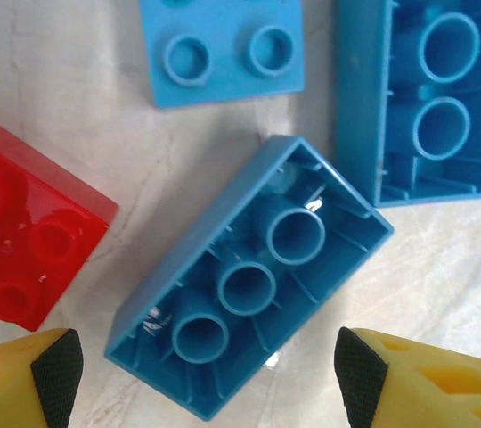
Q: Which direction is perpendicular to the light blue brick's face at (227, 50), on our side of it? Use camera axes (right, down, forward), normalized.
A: [0.17, 0.26, -0.95]
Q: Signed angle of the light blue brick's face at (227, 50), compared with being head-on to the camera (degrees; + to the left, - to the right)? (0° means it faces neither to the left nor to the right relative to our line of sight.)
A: -8
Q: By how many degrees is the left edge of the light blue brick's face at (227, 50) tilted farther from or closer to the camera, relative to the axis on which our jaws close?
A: 4° closer
